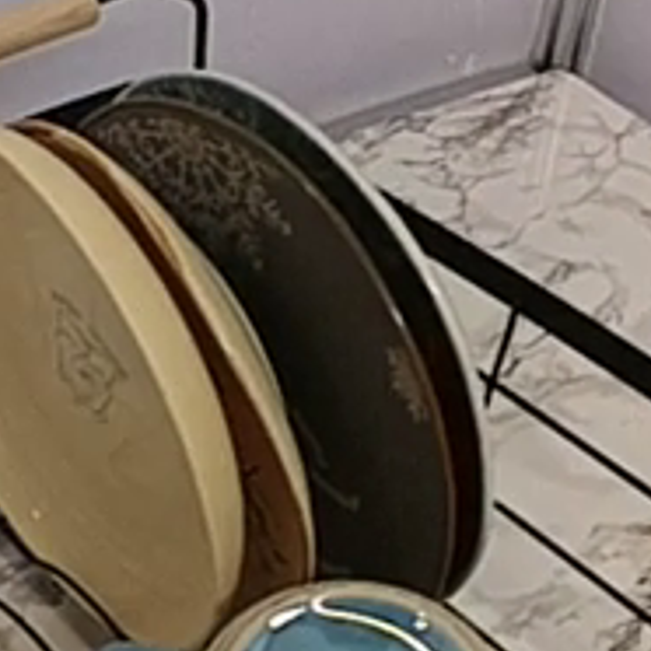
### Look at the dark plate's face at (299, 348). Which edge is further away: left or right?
the left edge

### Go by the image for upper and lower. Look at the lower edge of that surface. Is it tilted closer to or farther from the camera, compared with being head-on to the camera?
farther from the camera

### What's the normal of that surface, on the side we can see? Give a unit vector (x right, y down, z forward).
[-0.68, 0.35, -0.65]

